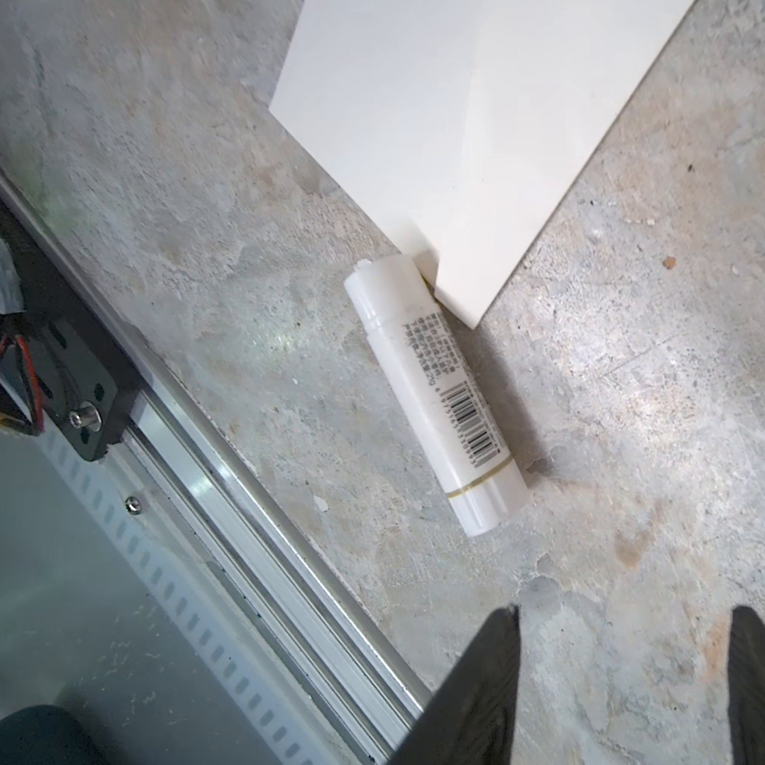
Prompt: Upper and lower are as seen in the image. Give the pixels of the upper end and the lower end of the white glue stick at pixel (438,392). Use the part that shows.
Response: (369,257) and (503,521)

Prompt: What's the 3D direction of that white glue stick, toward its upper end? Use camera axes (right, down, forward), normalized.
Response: [-0.45, -0.89, 0.09]

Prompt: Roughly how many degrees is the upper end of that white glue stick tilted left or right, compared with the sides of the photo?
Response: 27° left.

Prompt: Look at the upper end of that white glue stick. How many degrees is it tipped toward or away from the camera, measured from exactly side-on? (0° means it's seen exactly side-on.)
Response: 2° away from the camera.

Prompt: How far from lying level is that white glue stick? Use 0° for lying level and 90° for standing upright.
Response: 0°.

